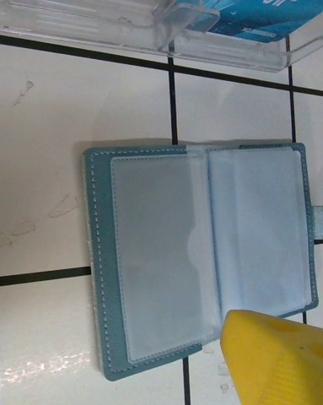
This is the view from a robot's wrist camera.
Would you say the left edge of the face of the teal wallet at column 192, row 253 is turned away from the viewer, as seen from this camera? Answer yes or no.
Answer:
No.
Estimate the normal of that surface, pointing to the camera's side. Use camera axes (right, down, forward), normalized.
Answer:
x=0.63, y=-0.01, z=-0.78
